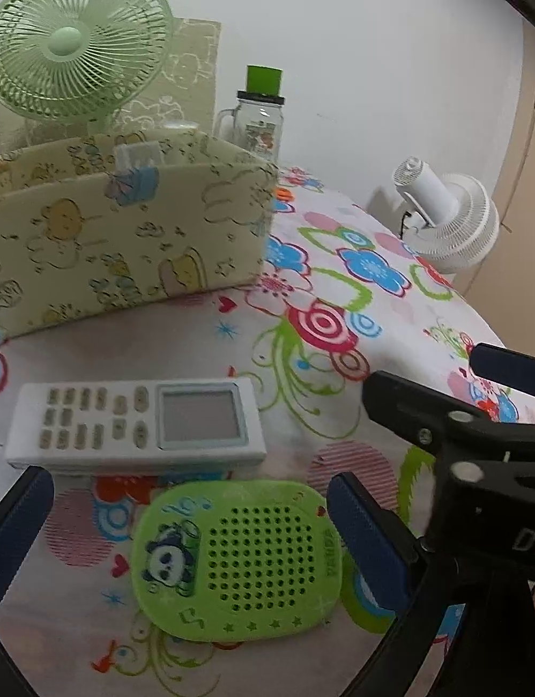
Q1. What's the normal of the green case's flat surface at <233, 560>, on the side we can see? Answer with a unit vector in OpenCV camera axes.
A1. [0.23, -0.67, -0.71]

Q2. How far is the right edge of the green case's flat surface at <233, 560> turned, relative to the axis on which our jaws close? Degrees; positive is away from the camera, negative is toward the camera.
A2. 2

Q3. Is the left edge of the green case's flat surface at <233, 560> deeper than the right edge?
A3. No

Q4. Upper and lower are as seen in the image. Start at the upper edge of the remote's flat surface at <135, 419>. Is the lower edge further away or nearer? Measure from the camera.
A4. Nearer

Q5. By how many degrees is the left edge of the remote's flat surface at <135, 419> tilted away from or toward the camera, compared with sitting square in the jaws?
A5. 2° toward the camera

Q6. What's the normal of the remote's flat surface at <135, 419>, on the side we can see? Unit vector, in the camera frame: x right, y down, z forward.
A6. [0.23, -0.68, -0.70]

